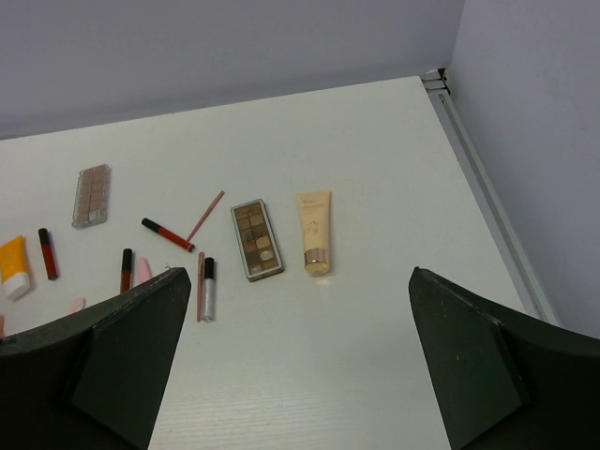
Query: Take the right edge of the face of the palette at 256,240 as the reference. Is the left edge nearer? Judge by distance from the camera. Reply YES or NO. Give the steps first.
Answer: Normal (right, down, forward): (-0.12, -0.55, -0.83)
Result: NO
